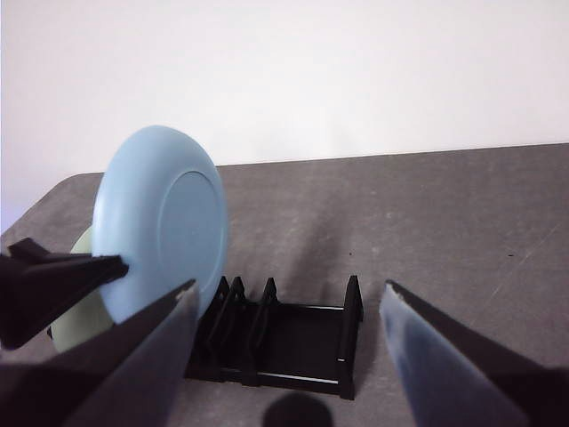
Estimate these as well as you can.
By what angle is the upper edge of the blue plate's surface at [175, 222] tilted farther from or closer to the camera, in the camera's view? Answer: closer to the camera by 4 degrees
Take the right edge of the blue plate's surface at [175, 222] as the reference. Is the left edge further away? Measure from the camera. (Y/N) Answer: N
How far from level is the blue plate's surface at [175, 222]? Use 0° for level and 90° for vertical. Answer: 89 degrees
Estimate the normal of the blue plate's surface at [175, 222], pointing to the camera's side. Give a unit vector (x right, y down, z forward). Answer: [0.93, 0.03, -0.36]
